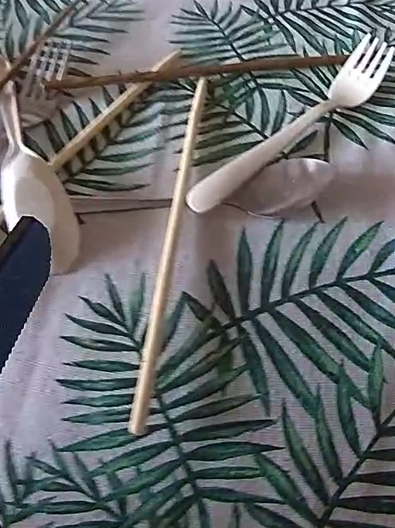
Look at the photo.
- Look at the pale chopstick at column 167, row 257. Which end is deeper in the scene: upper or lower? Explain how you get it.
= Ends: upper column 202, row 77; lower column 136, row 435
Axis, lower to upper (right, down, forward): (0.12, -0.88, 0.46)
Result: The upper end
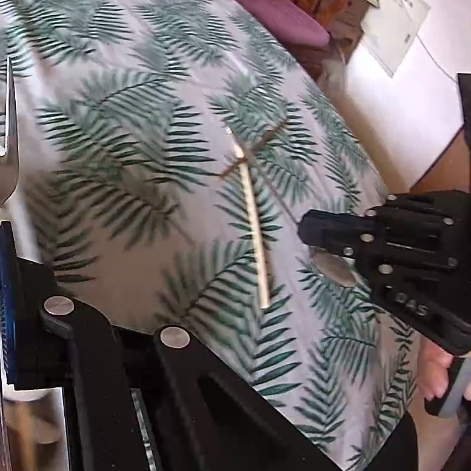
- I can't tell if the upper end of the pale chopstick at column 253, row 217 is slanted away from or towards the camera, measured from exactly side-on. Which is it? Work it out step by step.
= Ends: upper column 232, row 126; lower column 264, row 309
Axis, lower to upper (right, down, forward): (-0.15, -0.86, 0.49)
Result: Away from the camera
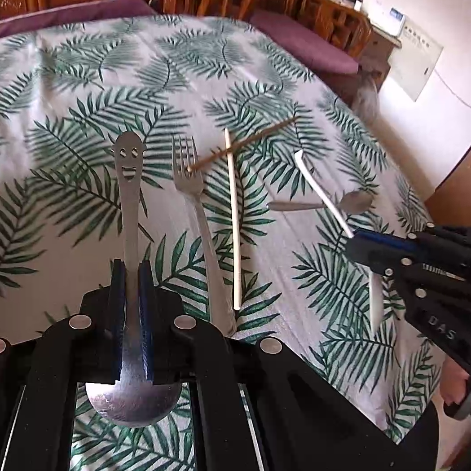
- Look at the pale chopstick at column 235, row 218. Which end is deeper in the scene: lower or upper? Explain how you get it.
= Ends: upper column 226, row 128; lower column 236, row 310
Axis, lower to upper (right, down, forward): (-0.05, -0.87, 0.48)
Result: The upper end
